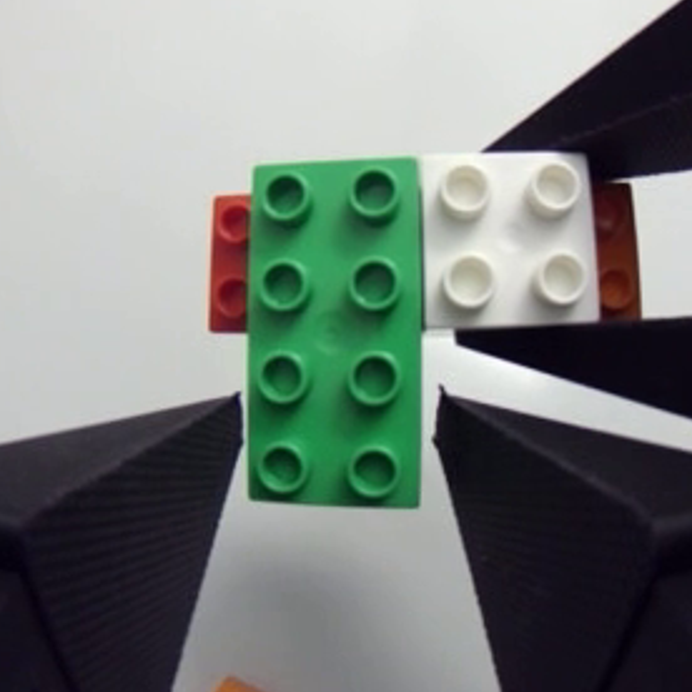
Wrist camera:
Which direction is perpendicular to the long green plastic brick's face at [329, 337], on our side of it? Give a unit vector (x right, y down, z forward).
(-0.13, 0.00, -0.99)
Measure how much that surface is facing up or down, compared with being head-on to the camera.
up by 1 deg
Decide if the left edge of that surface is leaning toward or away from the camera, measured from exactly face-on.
away
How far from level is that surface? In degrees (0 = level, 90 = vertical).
23 deg
